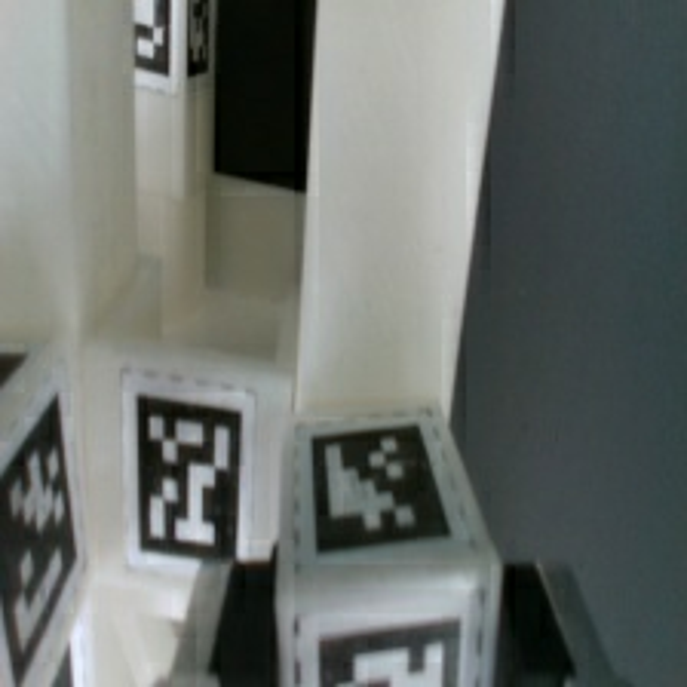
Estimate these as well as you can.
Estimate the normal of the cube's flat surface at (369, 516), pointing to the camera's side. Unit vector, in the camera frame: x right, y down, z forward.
(-0.01, -0.89, -0.45)

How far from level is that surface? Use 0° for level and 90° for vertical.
84°.

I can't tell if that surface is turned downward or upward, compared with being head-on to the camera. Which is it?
Upward.

